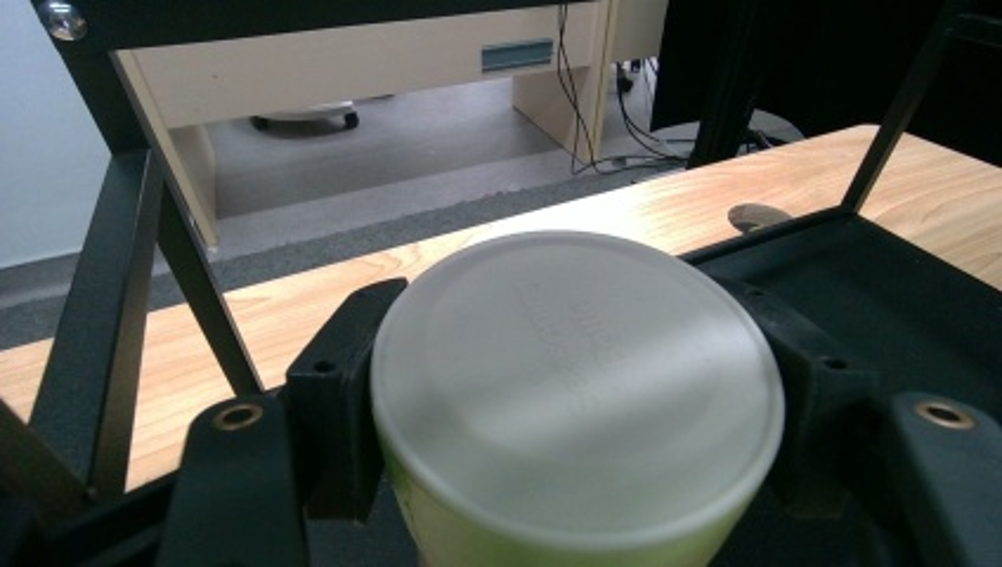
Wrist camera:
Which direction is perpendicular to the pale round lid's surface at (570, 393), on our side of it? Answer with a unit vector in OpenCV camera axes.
x=-0.01, y=-0.73, z=-0.68

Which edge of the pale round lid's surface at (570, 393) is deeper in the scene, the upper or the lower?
upper

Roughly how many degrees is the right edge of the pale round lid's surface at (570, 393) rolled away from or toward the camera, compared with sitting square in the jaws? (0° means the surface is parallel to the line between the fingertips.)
toward by 1°

